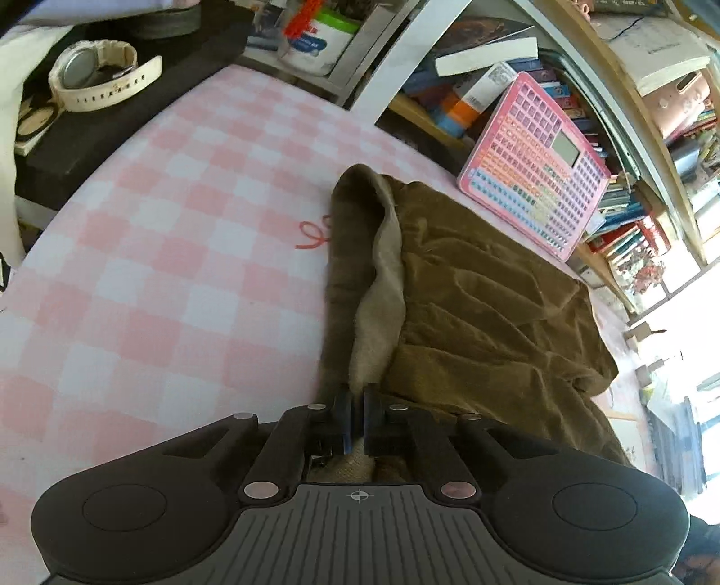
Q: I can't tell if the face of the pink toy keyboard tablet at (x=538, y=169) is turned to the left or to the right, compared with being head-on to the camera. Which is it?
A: right
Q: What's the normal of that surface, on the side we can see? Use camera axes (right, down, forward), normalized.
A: [0.27, 0.49, -0.83]
